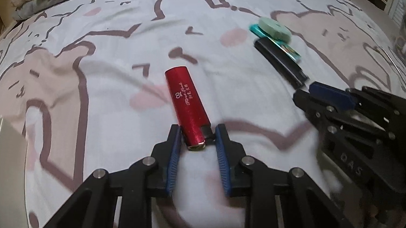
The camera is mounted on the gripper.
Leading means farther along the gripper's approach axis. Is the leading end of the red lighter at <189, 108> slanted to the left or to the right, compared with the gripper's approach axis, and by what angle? 21° to the left
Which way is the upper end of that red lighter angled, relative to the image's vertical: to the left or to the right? To the left
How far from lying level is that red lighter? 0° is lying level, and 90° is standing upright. 1°
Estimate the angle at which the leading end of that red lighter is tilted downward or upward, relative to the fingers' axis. 36° upward
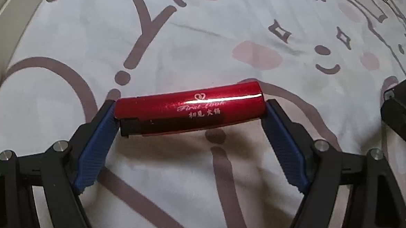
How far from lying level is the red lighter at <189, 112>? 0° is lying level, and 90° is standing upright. 8°
